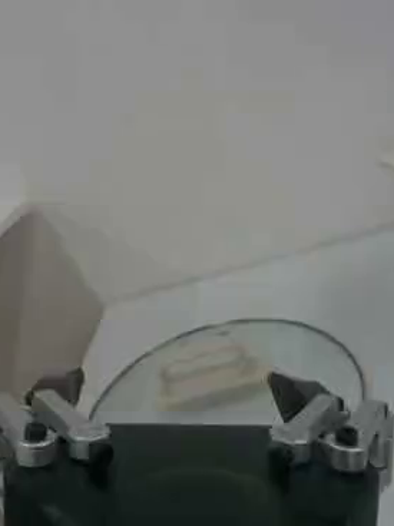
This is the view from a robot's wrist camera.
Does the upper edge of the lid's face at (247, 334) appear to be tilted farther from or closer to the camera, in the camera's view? farther
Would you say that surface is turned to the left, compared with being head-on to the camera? yes
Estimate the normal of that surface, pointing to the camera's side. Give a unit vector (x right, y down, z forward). x=-0.30, y=-0.87, z=-0.39
